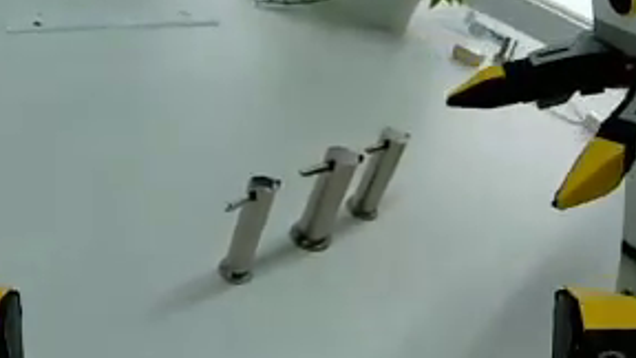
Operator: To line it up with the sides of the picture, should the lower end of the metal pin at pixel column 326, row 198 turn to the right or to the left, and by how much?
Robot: Turn it 21° to the right.
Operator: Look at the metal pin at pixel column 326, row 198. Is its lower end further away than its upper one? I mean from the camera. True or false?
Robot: True.
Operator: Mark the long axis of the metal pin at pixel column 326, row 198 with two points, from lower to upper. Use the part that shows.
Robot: column 305, row 249 and column 345, row 147
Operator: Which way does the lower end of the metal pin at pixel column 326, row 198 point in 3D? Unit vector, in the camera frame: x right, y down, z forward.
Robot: [-0.28, 0.79, 0.55]
